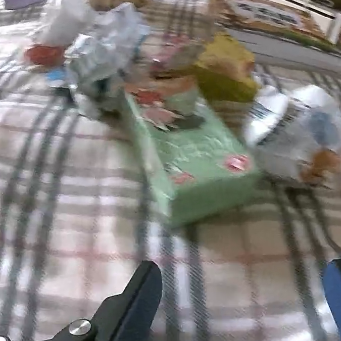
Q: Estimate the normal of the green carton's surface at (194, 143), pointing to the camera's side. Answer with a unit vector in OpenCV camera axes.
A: x=0.06, y=-0.65, z=-0.76
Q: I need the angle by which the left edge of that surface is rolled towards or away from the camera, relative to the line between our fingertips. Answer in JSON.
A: {"direction": "towards", "degrees": 13}
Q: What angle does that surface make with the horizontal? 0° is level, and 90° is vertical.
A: 2°
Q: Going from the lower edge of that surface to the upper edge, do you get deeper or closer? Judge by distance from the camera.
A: deeper
